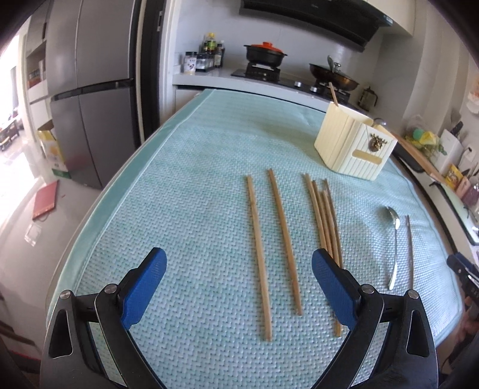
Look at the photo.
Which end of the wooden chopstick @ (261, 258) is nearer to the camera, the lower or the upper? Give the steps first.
Ends: upper (249, 175); lower (270, 341)
Axis, lower to upper (right, down, forward): [-0.05, -0.68, 0.73]
Result: The lower end
